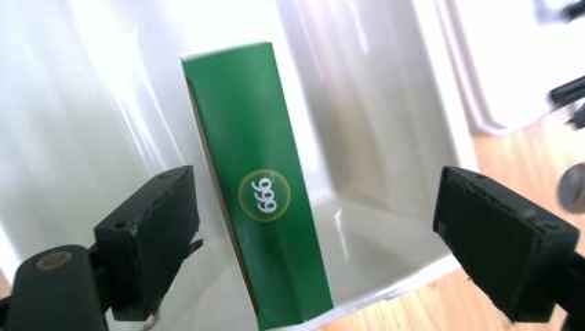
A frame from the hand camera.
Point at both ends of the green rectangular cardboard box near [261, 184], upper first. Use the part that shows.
[227, 49] and [297, 323]

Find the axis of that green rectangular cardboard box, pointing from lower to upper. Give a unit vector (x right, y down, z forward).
[-0.22, -0.96, -0.18]

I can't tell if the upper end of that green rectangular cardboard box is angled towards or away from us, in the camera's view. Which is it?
Towards

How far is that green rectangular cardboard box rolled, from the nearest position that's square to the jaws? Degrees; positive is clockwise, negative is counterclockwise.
-13

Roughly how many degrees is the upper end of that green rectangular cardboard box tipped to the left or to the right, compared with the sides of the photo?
14 degrees left

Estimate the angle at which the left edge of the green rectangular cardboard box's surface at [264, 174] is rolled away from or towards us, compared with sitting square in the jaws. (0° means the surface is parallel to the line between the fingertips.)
3 degrees towards

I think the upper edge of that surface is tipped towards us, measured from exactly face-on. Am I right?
Yep

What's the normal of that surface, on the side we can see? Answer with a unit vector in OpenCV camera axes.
[0.06, 0.16, -0.99]

